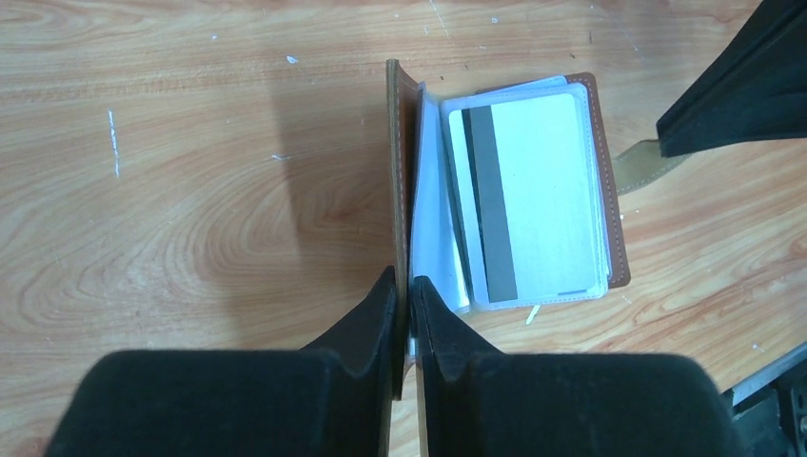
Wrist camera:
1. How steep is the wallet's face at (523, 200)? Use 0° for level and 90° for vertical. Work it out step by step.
Normal (right, down, forward): x=-0.07, y=0.05, z=-1.00
Up: x=0.38, y=-0.01, z=-0.92
Result: 27 degrees
